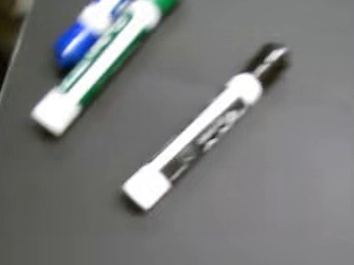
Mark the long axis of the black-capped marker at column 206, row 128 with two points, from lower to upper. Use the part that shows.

column 133, row 202 and column 286, row 47

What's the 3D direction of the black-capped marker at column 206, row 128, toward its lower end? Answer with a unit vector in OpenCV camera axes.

(-0.70, 0.68, -0.21)

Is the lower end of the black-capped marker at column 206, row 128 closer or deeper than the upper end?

closer

